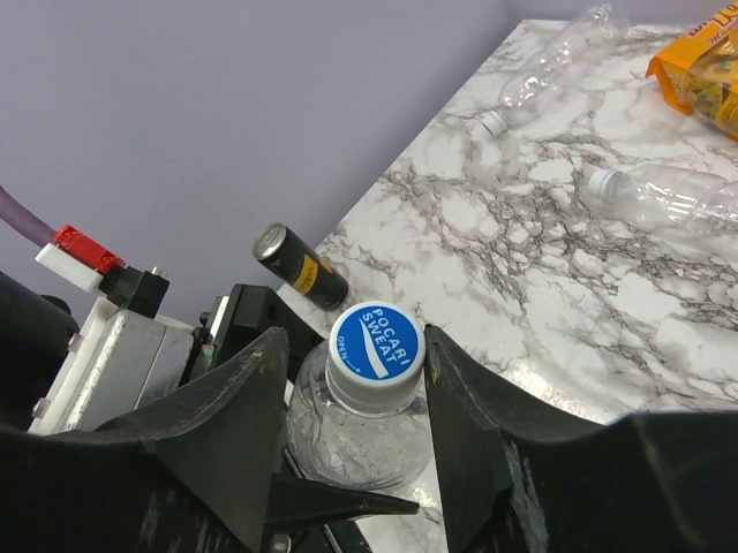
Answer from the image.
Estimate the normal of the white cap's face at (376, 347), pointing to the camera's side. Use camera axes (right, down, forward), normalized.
[0.06, -0.59, -0.80]
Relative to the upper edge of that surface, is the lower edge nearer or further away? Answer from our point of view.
Nearer
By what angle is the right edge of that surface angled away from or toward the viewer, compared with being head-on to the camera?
4 degrees away
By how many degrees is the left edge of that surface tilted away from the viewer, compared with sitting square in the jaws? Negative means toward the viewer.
-4
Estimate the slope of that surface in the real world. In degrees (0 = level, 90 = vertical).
36 degrees
